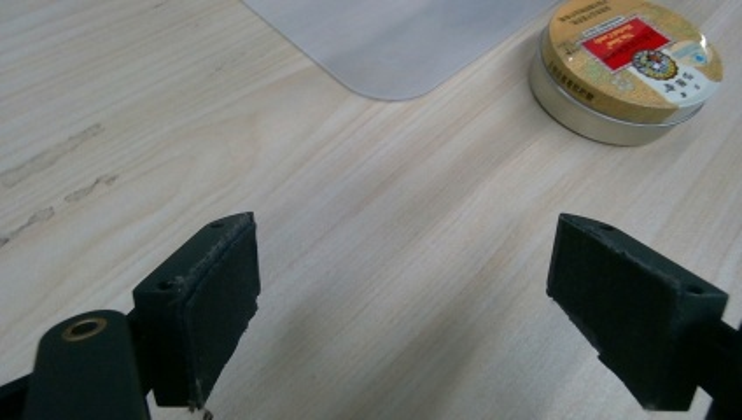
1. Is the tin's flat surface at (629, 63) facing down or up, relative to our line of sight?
up
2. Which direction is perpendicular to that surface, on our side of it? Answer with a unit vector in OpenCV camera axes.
[0.03, -0.48, -0.88]
